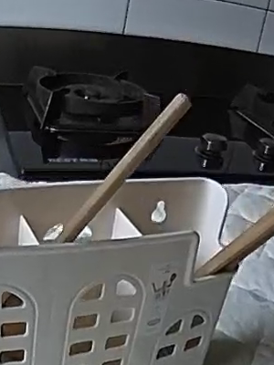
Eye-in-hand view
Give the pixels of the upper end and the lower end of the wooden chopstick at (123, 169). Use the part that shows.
(187, 97) and (61, 242)
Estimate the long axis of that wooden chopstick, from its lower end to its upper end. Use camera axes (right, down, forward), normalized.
(0.62, -0.71, -0.34)
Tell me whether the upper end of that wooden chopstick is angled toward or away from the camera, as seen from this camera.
toward
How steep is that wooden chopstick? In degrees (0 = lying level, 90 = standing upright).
61°
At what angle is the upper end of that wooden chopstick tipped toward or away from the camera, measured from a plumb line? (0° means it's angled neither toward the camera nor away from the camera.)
1° toward
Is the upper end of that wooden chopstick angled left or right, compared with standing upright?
right
